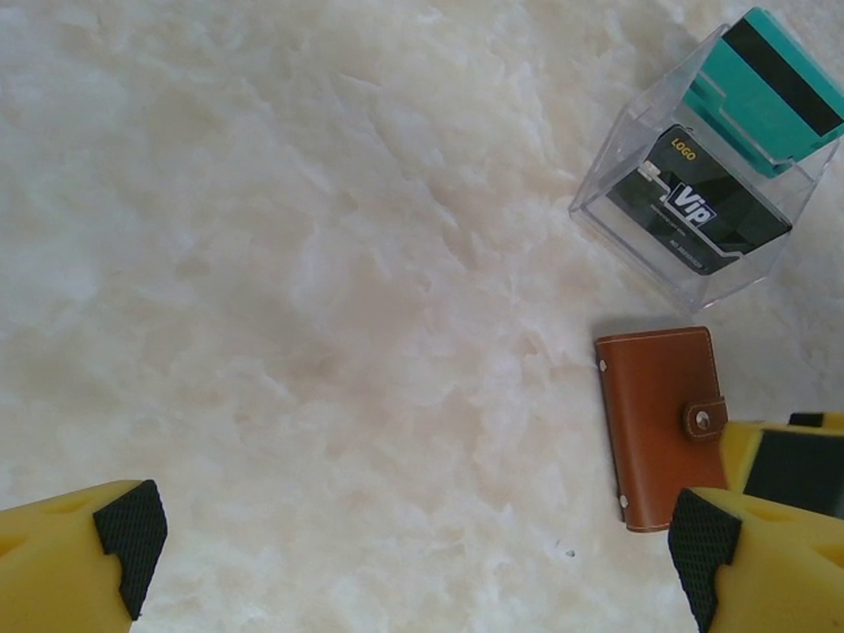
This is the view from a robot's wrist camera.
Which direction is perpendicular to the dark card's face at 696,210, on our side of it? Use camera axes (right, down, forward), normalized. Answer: x=-0.32, y=0.70, z=-0.64
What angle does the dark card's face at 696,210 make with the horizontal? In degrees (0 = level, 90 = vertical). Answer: 69 deg.
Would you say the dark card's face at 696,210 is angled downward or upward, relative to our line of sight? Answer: Downward.
